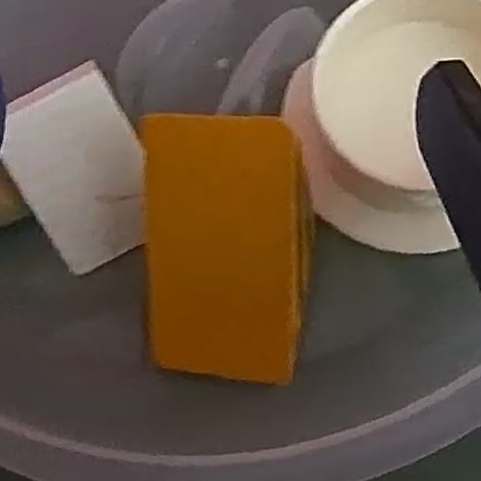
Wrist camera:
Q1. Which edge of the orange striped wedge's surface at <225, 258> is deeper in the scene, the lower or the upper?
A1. The lower edge.

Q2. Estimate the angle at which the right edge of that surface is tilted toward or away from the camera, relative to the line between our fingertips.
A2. 15° toward the camera.

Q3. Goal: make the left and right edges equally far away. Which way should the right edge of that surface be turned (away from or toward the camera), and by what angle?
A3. Turn it 15° away from the camera.

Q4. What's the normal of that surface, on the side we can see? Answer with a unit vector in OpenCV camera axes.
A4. x=-0.21, y=0.35, z=-0.91

